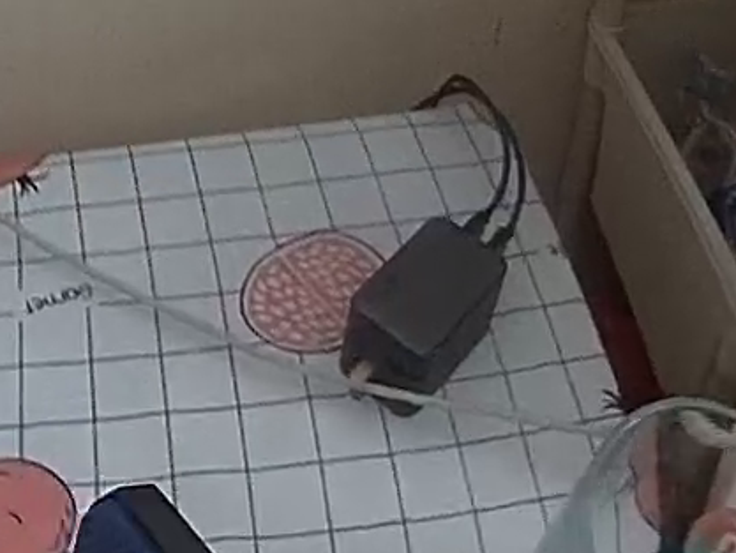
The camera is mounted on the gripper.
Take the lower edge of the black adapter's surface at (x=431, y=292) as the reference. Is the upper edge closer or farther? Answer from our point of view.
farther
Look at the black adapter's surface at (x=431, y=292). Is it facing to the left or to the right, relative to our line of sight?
to the right
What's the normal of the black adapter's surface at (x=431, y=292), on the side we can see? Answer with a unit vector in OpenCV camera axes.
[0.14, -0.66, -0.74]
